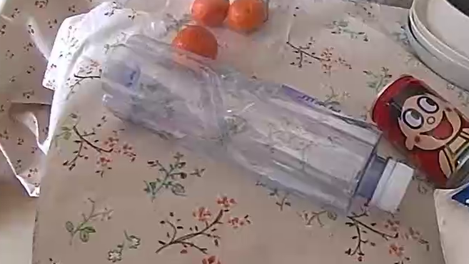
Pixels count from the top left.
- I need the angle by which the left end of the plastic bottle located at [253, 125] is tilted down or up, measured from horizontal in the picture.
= 23° up
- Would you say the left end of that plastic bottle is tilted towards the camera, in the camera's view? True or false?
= False
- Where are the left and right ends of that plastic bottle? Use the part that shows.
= [104, 64] and [405, 192]
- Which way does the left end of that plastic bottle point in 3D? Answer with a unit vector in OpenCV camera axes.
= (-0.81, -0.36, 0.46)
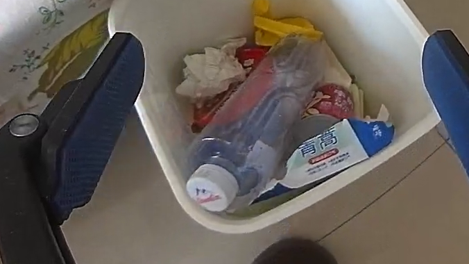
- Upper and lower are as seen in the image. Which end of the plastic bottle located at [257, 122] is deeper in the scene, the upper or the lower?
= Upper
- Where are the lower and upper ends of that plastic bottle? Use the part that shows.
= [204, 208] and [308, 33]
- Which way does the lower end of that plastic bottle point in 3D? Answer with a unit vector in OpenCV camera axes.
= (-0.40, 0.63, -0.67)
